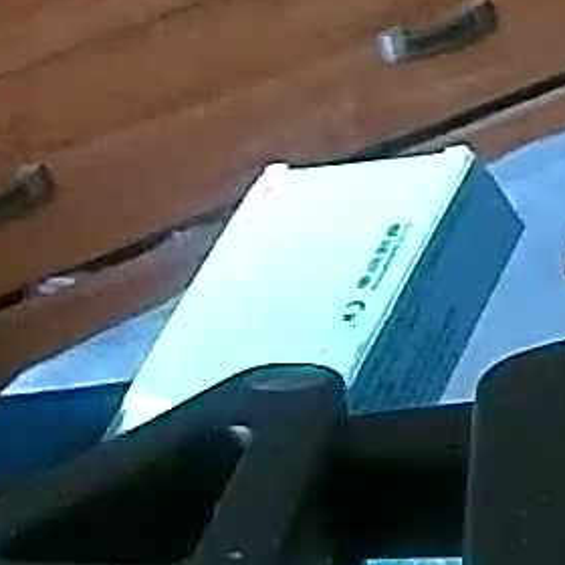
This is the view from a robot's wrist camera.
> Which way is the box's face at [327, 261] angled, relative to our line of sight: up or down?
up
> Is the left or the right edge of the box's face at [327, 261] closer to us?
right
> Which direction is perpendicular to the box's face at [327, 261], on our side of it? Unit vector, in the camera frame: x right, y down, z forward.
x=-0.54, y=-0.66, z=-0.53
